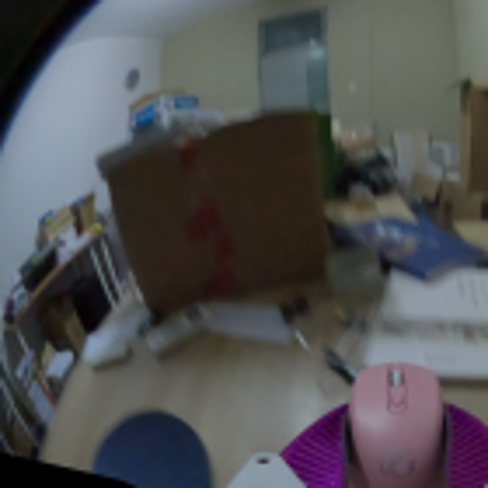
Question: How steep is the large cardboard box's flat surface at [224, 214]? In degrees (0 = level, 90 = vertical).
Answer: 89 deg

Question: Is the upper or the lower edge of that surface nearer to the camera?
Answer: upper

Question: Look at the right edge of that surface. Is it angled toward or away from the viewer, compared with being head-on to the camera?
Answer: toward

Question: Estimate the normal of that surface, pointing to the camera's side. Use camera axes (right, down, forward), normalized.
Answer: (-0.15, 0.37, -0.92)

